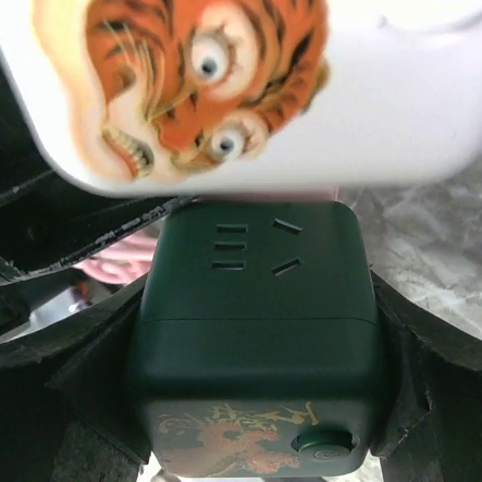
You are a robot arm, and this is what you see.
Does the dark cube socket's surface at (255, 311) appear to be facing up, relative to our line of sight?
Yes
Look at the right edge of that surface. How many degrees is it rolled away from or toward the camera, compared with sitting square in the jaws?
3 deg away from the camera
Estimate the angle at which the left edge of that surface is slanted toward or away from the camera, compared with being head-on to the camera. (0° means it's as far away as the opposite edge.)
1 deg away from the camera
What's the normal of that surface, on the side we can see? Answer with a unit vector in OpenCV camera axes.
(-0.03, -0.61, -0.79)
